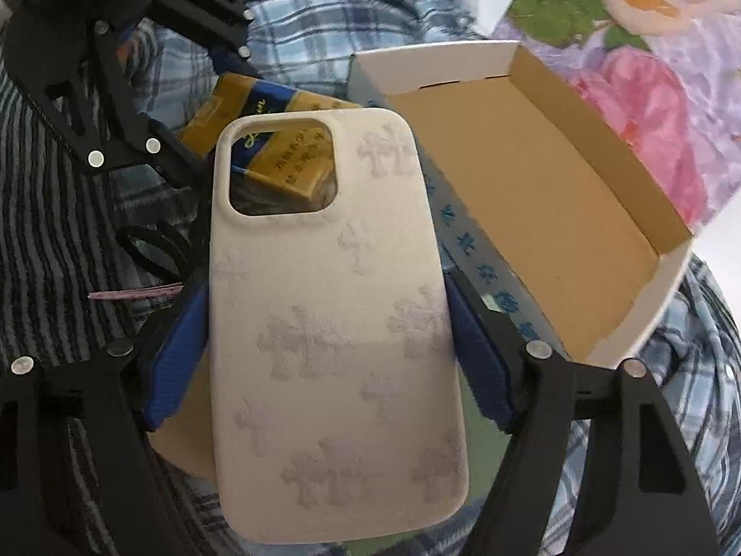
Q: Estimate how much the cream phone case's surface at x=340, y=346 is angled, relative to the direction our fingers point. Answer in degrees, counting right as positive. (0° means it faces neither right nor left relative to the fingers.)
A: 0
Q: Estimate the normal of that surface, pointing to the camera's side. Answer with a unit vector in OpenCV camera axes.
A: (0.11, -0.24, -0.96)
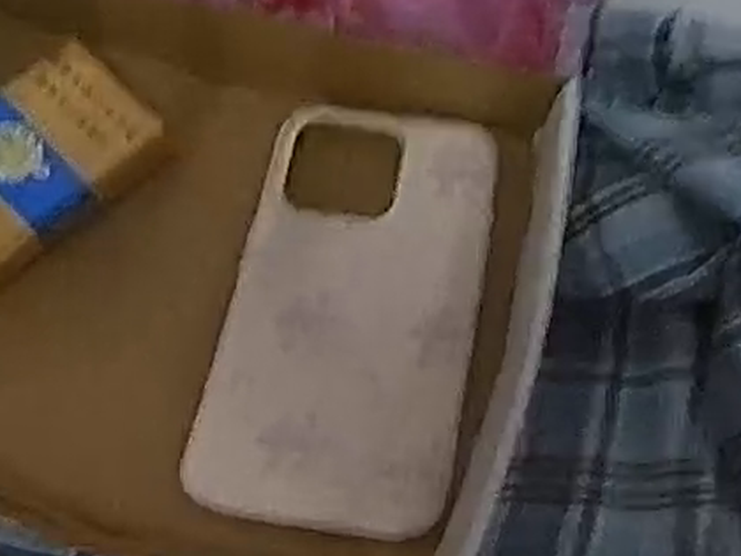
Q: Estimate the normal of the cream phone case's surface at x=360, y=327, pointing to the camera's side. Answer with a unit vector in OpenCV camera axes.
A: (0.01, -0.38, -0.92)
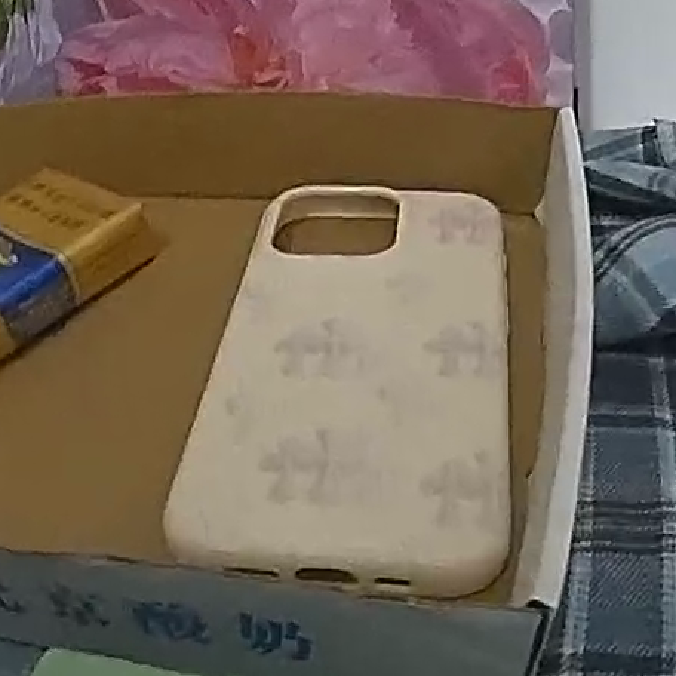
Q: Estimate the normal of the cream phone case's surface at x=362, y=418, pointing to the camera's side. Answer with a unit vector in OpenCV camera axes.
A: (-0.07, -0.79, -0.61)
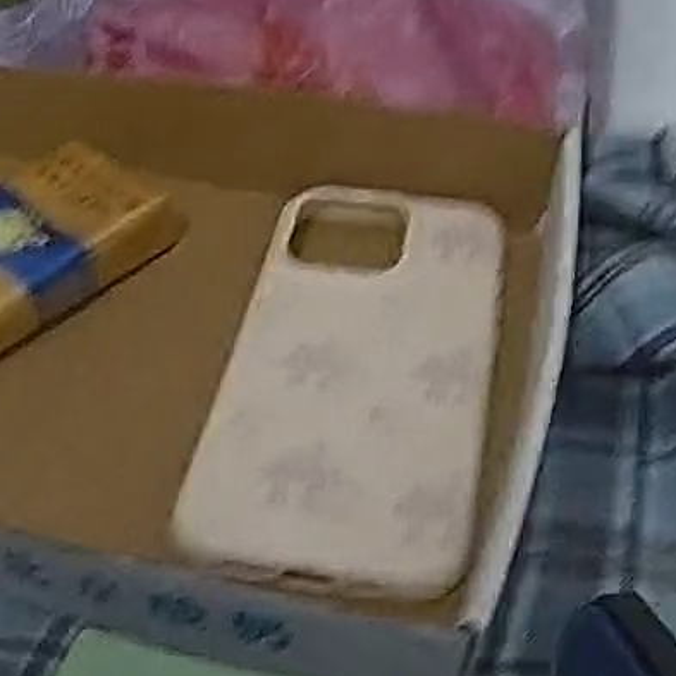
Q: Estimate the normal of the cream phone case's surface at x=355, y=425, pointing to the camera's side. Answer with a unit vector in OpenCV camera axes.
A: (-0.01, -0.73, -0.68)
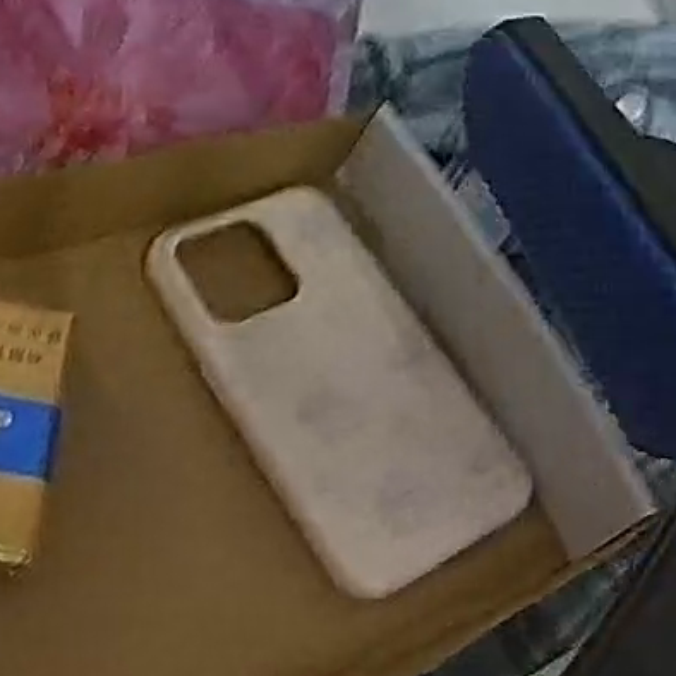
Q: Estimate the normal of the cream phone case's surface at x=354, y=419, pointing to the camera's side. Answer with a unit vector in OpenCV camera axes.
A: (0.31, -0.46, -0.83)
